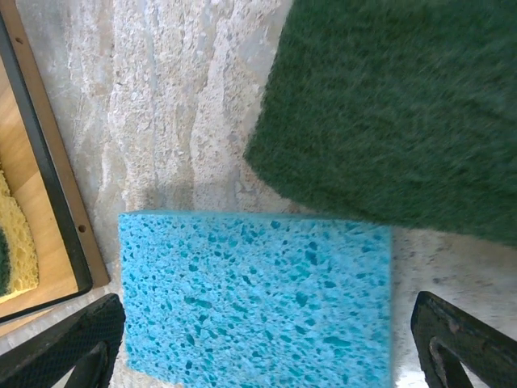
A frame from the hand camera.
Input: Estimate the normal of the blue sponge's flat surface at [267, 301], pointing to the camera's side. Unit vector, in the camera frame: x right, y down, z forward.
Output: x=-0.45, y=0.08, z=-0.89
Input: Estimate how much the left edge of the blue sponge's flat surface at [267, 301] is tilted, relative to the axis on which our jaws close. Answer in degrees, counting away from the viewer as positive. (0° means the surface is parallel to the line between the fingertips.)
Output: 25
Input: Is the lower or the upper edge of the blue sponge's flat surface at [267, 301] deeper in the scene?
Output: Lower.
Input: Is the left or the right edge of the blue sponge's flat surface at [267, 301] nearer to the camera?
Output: Right.
